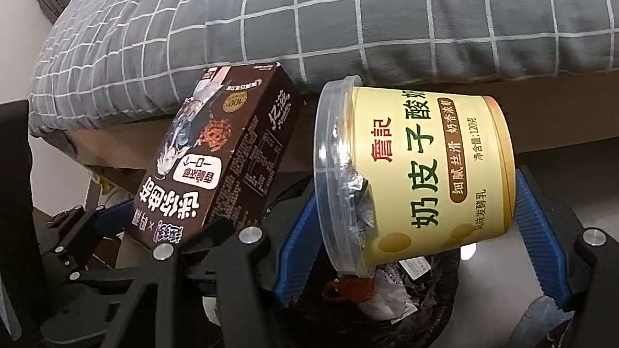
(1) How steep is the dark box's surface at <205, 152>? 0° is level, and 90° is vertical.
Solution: 9°
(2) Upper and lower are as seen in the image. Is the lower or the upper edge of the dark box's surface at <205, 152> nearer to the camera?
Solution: lower
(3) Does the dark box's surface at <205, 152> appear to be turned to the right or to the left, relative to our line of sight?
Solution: left
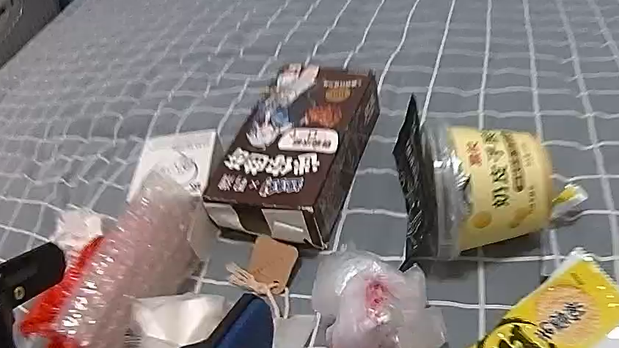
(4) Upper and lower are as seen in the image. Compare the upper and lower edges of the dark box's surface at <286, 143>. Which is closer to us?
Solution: lower
